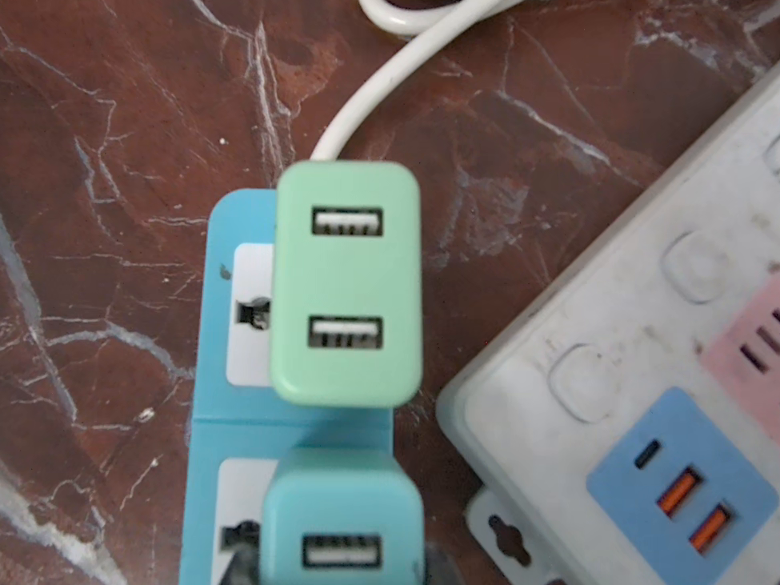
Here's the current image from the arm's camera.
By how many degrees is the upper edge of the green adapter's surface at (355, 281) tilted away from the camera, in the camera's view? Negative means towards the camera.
10
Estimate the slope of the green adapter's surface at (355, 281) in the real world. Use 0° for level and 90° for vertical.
2°
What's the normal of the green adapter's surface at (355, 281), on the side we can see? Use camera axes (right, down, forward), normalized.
(0.08, -0.15, -0.99)
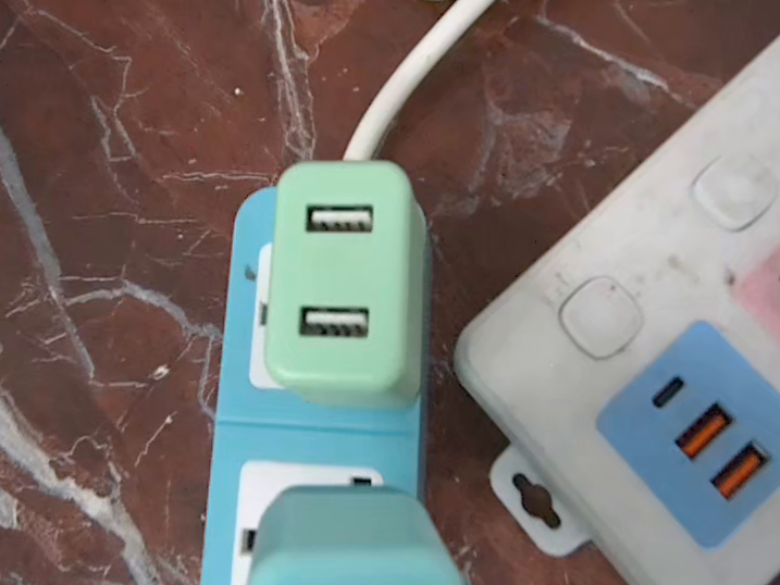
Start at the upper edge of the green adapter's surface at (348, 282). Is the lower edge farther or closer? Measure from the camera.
closer
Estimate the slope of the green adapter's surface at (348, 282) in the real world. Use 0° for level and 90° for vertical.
1°
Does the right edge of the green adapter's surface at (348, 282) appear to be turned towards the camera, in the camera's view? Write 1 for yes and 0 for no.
1
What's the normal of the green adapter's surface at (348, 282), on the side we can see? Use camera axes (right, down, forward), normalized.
(-0.10, -0.19, -0.98)
